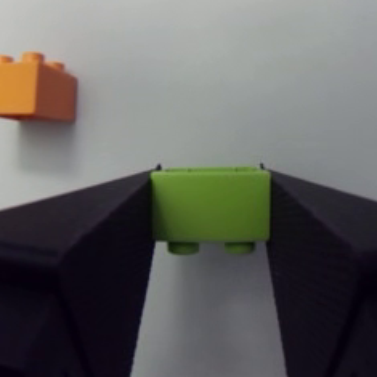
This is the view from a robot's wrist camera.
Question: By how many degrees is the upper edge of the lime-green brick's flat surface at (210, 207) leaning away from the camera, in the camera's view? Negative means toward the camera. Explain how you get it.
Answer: Normal (right, down, forward): (-0.08, 0.17, -0.98)
Result: -13

